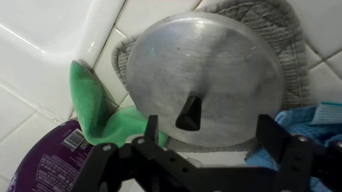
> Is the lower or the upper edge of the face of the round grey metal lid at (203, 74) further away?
Lower.
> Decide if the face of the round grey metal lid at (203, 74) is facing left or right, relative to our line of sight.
Left.
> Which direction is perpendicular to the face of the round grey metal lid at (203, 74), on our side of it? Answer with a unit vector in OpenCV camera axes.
x=-0.29, y=0.58, z=-0.76
